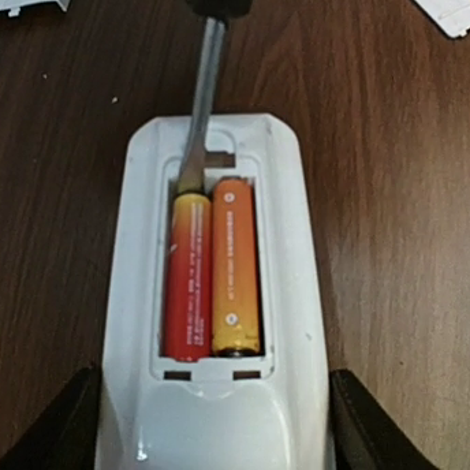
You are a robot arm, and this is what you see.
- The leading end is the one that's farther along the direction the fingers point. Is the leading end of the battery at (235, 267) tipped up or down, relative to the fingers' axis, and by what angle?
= 27 degrees up
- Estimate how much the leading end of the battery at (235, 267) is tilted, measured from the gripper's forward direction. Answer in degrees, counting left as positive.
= 1
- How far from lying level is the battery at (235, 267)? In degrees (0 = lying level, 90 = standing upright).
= 14 degrees
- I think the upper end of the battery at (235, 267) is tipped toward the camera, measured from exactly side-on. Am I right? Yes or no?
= no
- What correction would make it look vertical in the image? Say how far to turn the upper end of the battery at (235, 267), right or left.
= turn it 2 degrees right
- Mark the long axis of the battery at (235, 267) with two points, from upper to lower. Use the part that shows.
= (232, 179) and (237, 355)
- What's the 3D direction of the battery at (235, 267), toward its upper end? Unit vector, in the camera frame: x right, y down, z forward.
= x=-0.03, y=-0.87, z=0.48
